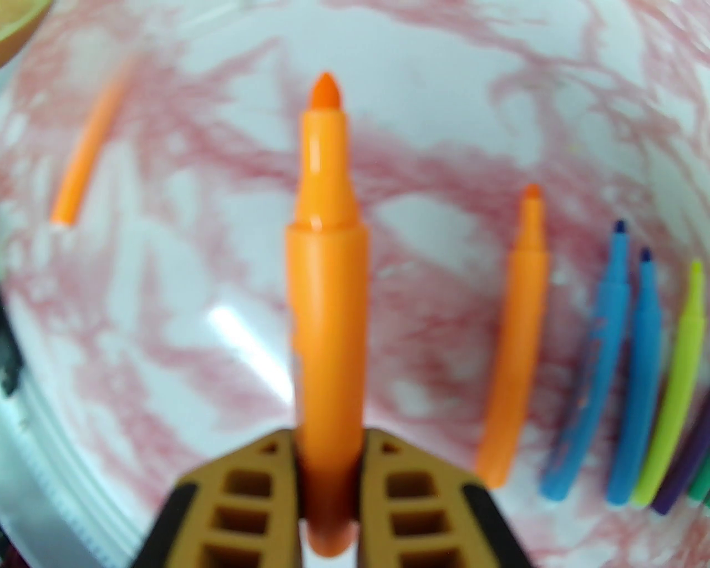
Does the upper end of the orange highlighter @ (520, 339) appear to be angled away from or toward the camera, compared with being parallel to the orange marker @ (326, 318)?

away from the camera

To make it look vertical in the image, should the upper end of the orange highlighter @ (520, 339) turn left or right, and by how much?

turn it left by 9 degrees

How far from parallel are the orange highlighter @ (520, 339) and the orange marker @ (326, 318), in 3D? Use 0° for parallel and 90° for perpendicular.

14 degrees

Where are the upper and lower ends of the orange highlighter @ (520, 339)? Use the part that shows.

(532, 184) and (483, 487)

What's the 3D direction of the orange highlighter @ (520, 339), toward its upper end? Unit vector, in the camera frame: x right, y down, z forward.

(0.12, -0.99, -0.02)

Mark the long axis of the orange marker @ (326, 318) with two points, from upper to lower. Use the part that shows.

(324, 74) and (331, 556)

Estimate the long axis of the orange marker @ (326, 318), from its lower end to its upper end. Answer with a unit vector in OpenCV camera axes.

(0.00, -0.97, -0.22)

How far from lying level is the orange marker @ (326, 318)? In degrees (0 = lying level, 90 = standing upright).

12 degrees

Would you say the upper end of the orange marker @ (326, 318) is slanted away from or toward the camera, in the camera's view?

toward the camera

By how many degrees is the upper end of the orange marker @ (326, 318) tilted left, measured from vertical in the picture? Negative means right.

1

